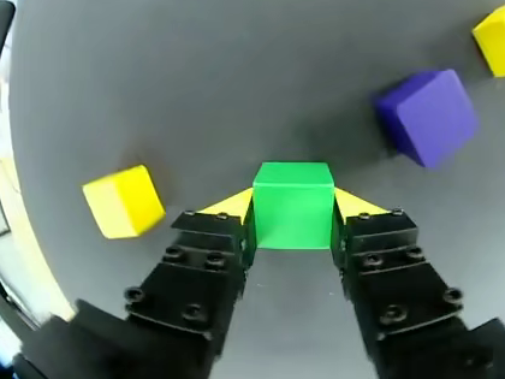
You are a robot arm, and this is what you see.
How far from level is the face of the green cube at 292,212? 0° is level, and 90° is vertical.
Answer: 1°
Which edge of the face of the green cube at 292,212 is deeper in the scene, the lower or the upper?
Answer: The lower edge
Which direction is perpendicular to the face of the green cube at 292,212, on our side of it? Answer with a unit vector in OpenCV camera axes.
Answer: x=-0.21, y=0.40, z=-0.89
